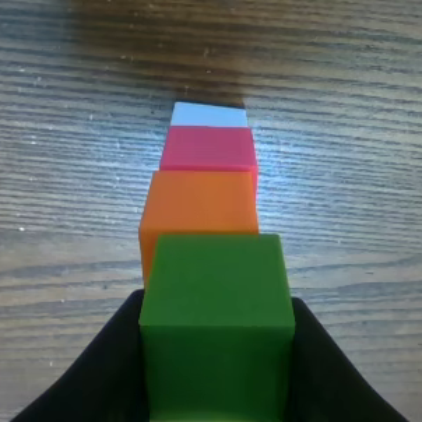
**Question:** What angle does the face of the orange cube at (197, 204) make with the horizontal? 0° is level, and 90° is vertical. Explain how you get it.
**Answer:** Normal (right, down, forward): [0.05, -0.79, -0.62]
Up: [-0.01, 0.54, -0.84]
Result: 85°

